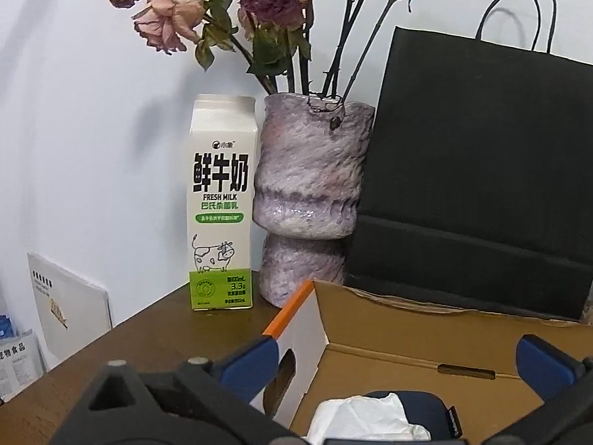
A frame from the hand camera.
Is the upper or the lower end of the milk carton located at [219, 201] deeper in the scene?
The lower end
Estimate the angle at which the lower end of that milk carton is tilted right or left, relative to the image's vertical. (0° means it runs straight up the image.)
1 degree left
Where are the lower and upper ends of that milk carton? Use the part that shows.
[223, 309] and [225, 95]
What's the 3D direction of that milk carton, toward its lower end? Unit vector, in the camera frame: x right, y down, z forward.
(-0.04, 0.97, 0.23)
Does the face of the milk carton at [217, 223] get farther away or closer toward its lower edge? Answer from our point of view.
Farther away
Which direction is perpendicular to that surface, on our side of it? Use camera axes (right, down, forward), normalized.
(0.24, 0.25, -0.94)
